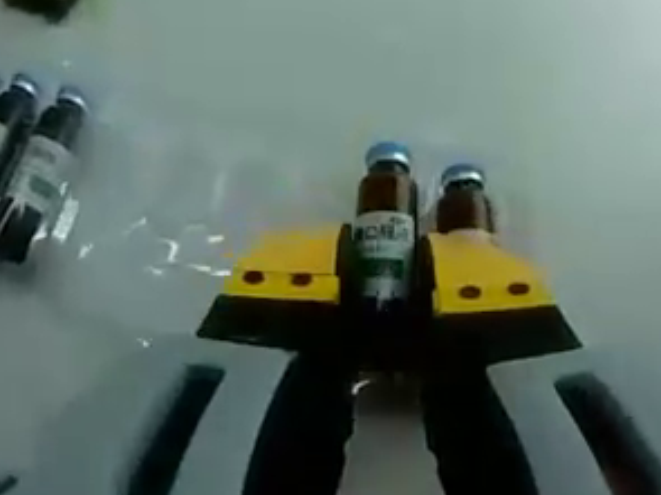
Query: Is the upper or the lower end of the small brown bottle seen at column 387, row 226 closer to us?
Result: Lower.
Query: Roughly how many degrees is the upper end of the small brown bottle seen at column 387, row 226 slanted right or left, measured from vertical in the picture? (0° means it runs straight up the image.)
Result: 4 degrees right.
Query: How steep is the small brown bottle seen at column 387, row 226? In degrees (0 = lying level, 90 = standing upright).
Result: 10 degrees.
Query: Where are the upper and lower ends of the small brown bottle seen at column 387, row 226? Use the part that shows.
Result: column 392, row 142 and column 382, row 310
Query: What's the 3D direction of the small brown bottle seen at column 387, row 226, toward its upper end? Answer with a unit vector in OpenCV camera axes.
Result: x=0.14, y=-0.83, z=0.54
